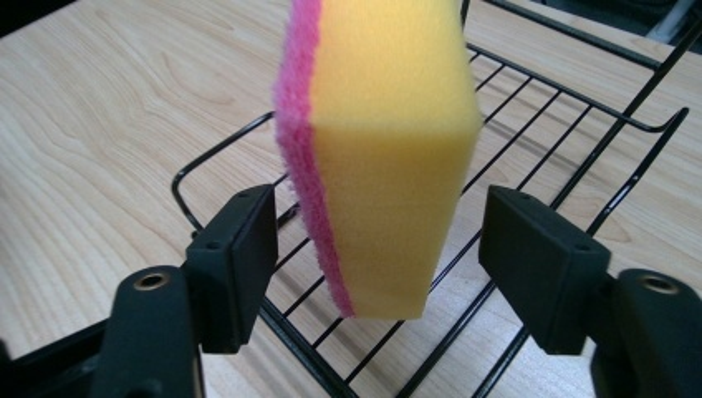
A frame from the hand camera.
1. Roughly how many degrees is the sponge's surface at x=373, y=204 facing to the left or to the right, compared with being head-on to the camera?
Left by 8 degrees
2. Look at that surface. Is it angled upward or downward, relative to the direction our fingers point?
Down
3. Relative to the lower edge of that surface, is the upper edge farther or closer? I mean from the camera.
Closer
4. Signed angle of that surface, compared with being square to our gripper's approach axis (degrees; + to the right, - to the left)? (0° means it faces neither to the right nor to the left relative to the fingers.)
-8
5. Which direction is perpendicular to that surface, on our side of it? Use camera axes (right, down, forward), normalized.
[-0.11, 0.84, -0.54]
